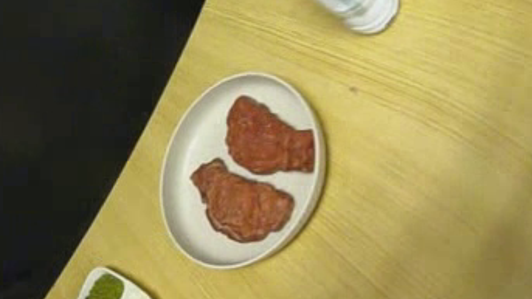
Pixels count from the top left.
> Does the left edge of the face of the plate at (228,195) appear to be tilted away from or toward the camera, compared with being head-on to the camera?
away
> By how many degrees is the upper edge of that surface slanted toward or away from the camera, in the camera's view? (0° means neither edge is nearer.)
12° away
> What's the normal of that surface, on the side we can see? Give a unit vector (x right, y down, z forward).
x=-0.60, y=-0.21, z=-0.78
